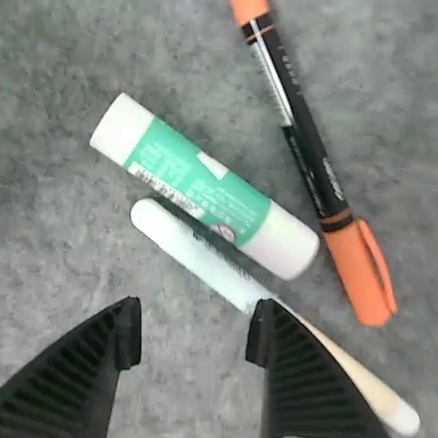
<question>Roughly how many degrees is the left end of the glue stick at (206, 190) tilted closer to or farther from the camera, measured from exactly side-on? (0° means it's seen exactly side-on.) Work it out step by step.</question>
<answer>Ends: left (105, 114); right (307, 266)
Axis, right to left (right, down, forward): x=-0.79, y=-0.59, z=-0.19
Result: Closer to the camera by 8°.</answer>
